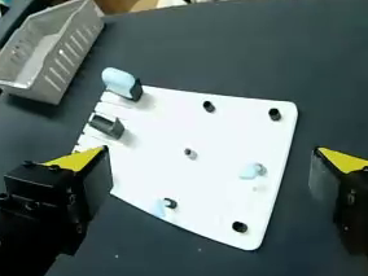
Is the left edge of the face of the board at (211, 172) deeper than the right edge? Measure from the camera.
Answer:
Yep
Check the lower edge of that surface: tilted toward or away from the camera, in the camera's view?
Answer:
Toward the camera
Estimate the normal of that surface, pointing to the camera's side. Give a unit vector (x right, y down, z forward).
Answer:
x=-0.46, y=-0.40, z=-0.80
